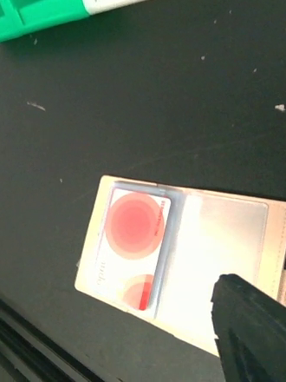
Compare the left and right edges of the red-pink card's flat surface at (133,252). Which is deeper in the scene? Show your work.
Normal (right, down, forward): x=-0.53, y=-0.20, z=-0.82
Result: Left.
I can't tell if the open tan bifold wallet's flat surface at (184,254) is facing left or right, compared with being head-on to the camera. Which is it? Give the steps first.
Normal (right, down, forward): x=-0.48, y=-0.20, z=-0.85
Result: Left.
